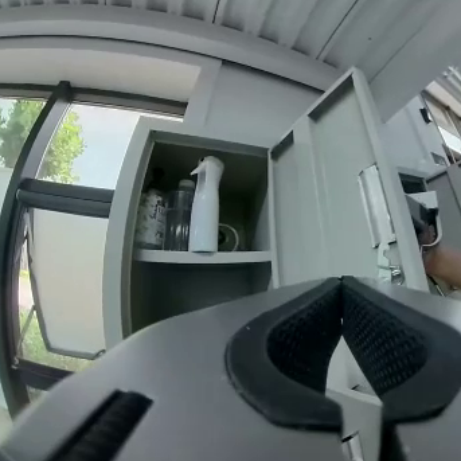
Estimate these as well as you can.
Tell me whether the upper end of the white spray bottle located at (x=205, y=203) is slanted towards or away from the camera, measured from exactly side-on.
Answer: away from the camera
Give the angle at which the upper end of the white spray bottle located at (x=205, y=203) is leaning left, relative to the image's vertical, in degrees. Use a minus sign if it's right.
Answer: -5
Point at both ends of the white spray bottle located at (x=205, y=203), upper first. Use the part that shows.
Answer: (x=211, y=156) and (x=202, y=252)
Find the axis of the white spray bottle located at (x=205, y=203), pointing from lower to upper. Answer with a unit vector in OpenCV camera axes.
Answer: (0.01, -0.97, 0.25)
